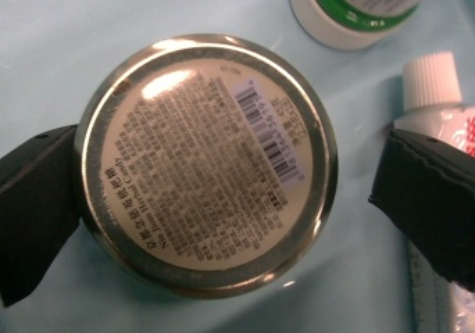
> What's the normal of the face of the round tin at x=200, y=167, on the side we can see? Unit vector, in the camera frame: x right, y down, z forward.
(0.18, 0.00, -0.98)
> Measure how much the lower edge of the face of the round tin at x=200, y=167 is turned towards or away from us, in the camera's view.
0°
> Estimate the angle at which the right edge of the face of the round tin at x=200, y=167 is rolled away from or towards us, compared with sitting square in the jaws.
away from us by 5°
